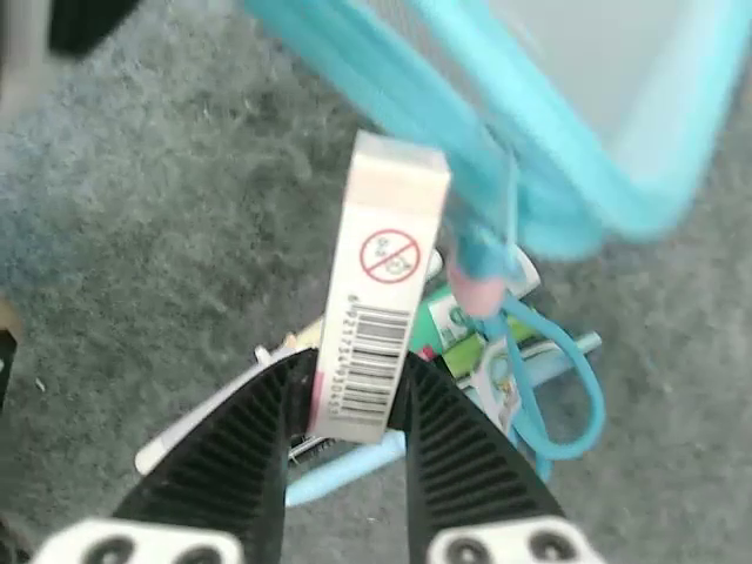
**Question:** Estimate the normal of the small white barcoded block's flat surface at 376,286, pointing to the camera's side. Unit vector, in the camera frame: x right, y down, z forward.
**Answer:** (0.02, 0.50, -0.87)

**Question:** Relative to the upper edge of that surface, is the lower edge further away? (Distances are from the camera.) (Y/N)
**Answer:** Y

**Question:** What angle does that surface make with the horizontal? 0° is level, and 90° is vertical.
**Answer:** 21°

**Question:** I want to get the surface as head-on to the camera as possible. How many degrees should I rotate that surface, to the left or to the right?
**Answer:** turn it 1° to the left

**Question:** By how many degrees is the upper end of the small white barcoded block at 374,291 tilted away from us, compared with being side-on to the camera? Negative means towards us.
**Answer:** -33

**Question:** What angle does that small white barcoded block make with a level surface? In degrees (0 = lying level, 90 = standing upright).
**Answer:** 20°

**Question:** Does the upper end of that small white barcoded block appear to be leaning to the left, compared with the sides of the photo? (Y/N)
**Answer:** N

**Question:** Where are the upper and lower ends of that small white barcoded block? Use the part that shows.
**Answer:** 409,142 and 338,443

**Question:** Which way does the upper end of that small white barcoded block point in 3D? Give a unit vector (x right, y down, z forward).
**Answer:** (0.20, -0.85, -0.48)

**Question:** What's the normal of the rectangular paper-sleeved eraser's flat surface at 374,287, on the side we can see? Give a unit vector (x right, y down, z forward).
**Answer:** (0.01, 0.50, -0.87)

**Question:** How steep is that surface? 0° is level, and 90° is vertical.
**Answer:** 21°

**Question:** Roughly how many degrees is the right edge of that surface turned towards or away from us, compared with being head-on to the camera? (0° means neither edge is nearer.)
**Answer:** 1° away from us

